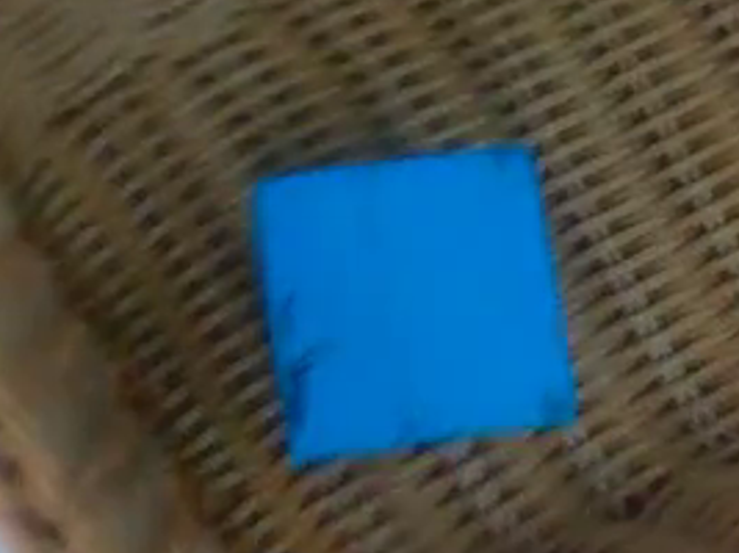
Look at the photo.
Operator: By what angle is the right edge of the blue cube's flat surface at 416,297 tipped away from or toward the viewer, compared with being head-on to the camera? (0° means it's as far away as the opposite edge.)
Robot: 6 deg away
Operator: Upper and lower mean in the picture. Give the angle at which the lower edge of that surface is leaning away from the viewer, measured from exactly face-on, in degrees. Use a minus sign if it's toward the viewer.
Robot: -6
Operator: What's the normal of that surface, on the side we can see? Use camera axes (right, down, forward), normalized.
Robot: x=0.07, y=-0.11, z=-0.99
